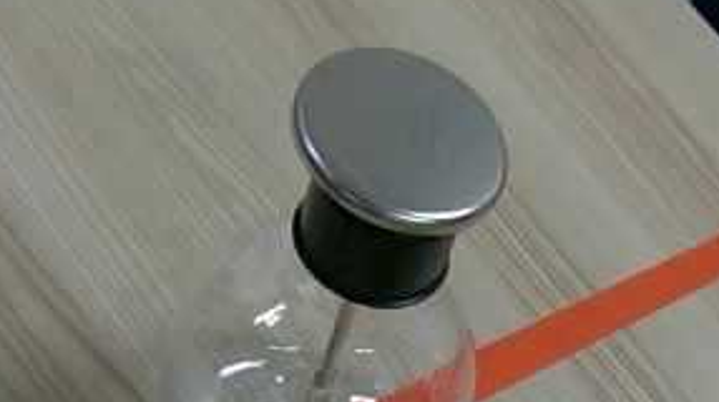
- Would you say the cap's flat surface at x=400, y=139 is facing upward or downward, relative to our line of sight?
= up
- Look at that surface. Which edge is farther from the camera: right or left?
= right
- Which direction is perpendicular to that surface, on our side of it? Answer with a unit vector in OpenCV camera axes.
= x=0.21, y=-0.65, z=-0.73
